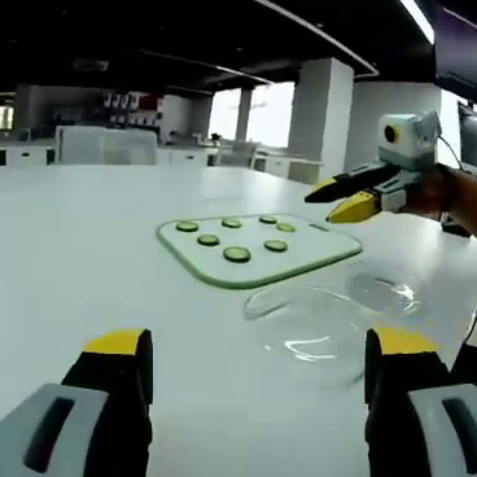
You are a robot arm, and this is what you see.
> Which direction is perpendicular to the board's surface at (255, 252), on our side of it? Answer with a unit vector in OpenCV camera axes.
[0.11, -0.93, -0.34]
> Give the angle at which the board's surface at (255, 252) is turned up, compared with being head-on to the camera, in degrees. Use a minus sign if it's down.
67
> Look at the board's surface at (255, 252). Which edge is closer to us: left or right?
The left edge
